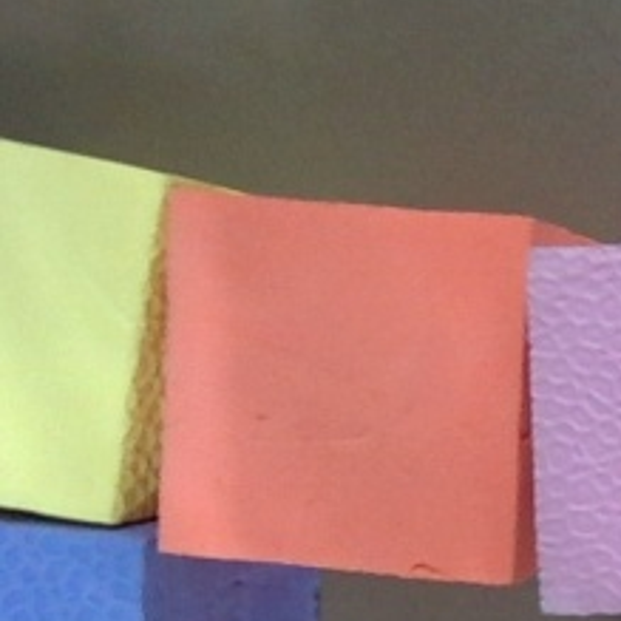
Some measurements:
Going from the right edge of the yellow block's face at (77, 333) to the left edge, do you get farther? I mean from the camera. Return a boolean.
True
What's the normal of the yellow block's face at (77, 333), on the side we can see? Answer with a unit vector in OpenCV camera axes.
x=-0.45, y=-0.05, z=-0.89
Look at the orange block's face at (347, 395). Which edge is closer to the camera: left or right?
Right
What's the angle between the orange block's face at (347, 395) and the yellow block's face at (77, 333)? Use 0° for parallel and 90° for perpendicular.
1 deg
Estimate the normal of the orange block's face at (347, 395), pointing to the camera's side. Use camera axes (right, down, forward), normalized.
x=-0.46, y=-0.04, z=-0.88
